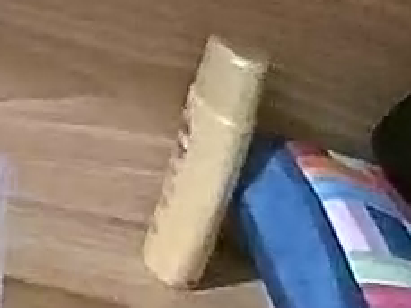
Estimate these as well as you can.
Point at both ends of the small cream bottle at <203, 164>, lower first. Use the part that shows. <165, 283> and <237, 45>
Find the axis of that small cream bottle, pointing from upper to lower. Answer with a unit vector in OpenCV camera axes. (-0.29, 0.90, 0.33)
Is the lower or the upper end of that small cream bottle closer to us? Upper.
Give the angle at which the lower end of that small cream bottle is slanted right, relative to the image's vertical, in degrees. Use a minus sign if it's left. -17
